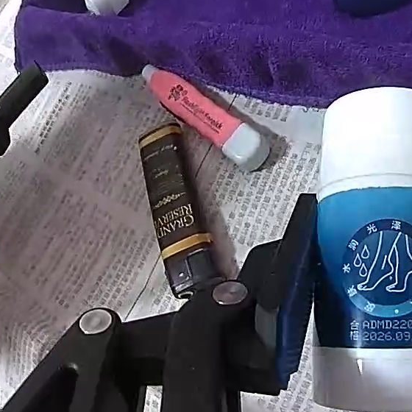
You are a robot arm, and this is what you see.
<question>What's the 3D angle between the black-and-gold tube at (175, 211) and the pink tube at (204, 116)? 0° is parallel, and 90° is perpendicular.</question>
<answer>28 degrees.</answer>
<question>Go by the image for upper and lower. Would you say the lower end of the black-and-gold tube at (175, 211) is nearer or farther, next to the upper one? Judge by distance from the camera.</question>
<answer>Nearer.</answer>
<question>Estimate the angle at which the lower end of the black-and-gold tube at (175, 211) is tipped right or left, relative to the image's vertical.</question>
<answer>Right by 15 degrees.</answer>
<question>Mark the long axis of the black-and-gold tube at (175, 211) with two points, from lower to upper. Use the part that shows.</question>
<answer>(201, 294) and (155, 126)</answer>
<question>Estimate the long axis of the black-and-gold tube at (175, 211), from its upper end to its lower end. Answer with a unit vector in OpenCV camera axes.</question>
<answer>(0.25, 0.83, -0.50)</answer>
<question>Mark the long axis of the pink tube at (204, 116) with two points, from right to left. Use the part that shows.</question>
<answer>(266, 161) and (144, 68)</answer>
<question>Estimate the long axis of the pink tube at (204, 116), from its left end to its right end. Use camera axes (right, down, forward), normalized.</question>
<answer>(0.62, 0.54, -0.57)</answer>
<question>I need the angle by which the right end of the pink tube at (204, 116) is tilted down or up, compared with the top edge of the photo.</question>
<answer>Down by 37 degrees.</answer>
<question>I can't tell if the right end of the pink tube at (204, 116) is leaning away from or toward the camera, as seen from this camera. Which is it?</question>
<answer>Toward the camera.</answer>
